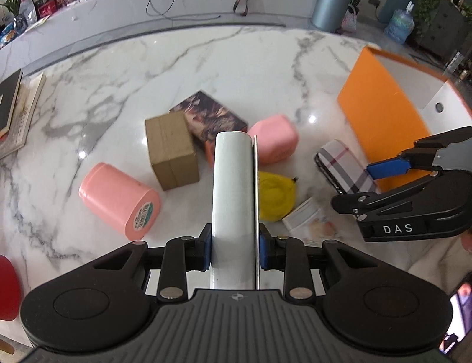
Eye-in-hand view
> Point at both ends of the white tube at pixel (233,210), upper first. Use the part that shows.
(234,131) and (233,289)
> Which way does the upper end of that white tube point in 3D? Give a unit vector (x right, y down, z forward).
[0.00, -0.94, 0.35]
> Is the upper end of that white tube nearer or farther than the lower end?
Farther.
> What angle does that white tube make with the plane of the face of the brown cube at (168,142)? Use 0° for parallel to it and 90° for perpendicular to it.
5 degrees.
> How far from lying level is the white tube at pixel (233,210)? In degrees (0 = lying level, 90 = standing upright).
5 degrees.
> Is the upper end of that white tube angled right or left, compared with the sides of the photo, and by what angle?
0 degrees.
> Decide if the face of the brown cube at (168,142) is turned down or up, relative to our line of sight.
Up.
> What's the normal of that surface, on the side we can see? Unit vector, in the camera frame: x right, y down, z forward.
[0.07, -0.43, -0.90]
